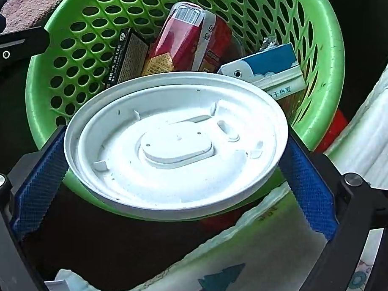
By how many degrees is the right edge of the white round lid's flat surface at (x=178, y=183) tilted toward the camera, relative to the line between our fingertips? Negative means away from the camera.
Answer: 6
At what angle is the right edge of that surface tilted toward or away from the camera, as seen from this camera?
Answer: Toward by 5°.
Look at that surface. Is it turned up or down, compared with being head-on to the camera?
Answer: Up.
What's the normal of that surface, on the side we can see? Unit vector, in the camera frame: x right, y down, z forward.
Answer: (-0.03, -0.54, -0.84)
